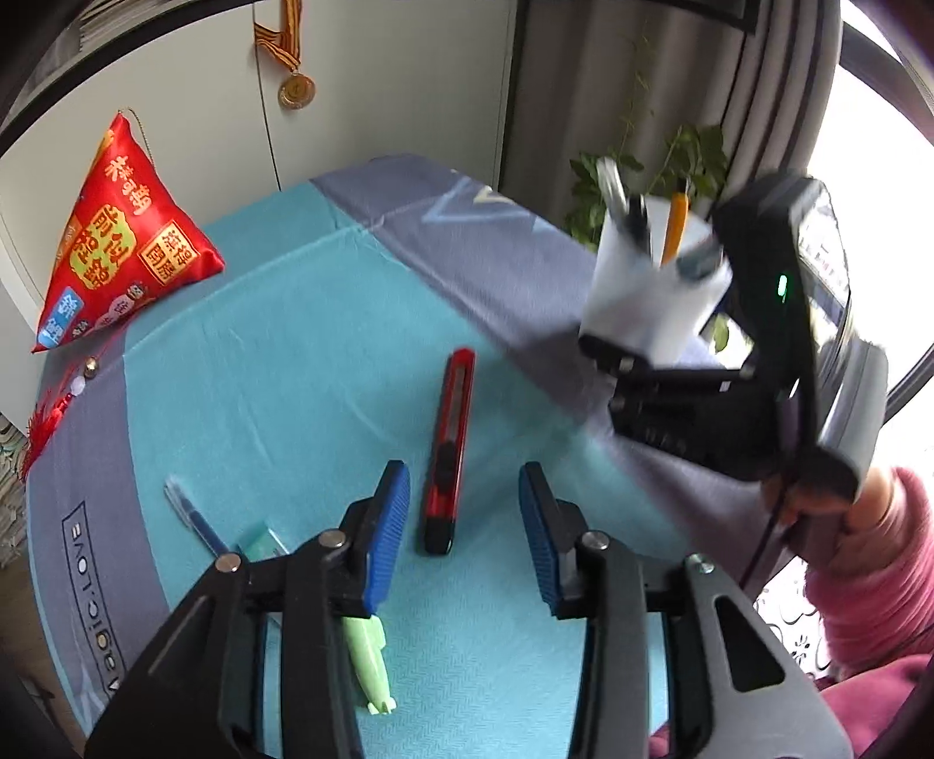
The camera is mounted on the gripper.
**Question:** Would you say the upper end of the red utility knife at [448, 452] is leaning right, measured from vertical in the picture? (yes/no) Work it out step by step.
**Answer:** Ends: upper [465, 347]; lower [433, 556]
Result: yes

